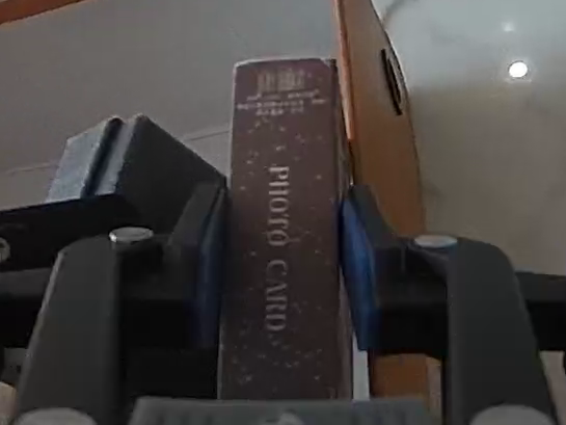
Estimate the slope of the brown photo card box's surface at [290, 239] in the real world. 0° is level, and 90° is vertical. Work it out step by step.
Normal (right, down, forward): x=-0.17, y=-0.46, z=-0.87
Up: x=-0.34, y=-0.44, z=-0.83
Result: 10°
